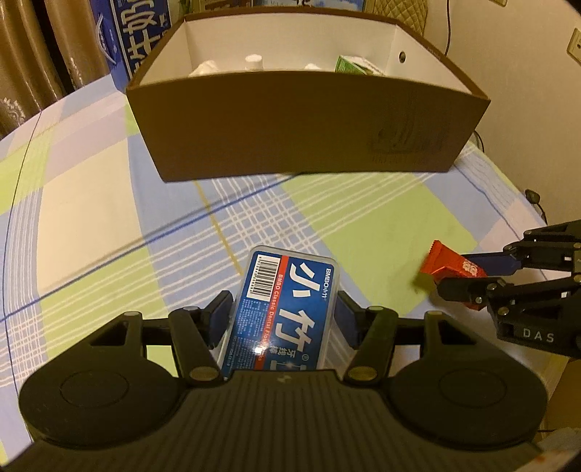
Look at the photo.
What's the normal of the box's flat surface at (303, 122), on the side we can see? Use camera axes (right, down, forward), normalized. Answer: x=0.11, y=0.88, z=-0.46
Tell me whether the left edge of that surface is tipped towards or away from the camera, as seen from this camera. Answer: Towards the camera.
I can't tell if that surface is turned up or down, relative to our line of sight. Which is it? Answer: Down.
